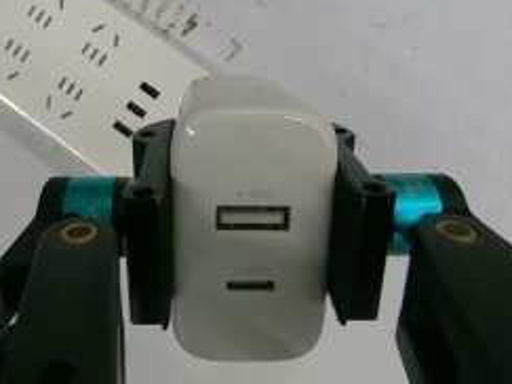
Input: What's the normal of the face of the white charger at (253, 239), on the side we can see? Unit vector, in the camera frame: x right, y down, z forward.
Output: (0.13, 0.36, -0.92)
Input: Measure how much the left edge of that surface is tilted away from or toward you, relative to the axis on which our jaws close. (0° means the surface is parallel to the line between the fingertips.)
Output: 0 degrees
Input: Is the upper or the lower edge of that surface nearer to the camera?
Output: upper
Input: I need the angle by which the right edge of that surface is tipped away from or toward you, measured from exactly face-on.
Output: away by 8 degrees
